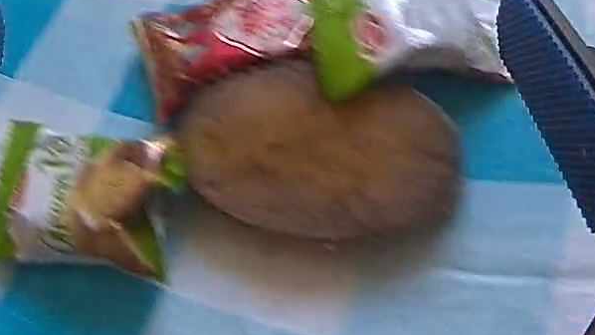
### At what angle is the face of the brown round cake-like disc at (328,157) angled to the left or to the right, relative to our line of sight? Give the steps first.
Normal (right, down, forward): x=-0.29, y=-0.33, z=-0.90
Result: left by 15 deg

